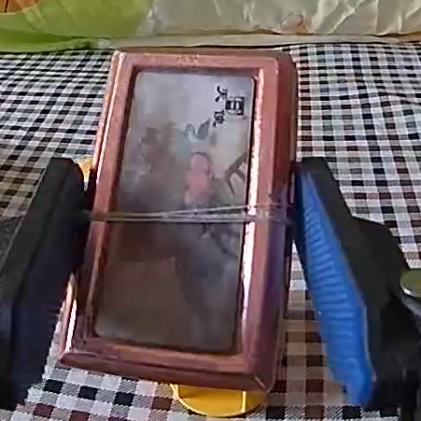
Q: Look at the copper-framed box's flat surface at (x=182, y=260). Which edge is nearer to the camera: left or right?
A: the right edge
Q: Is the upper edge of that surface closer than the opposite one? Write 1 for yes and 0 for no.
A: 0
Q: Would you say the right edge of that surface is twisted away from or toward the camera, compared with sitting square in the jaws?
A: toward the camera
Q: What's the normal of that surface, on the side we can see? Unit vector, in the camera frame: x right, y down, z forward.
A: (-0.12, -0.23, -0.97)
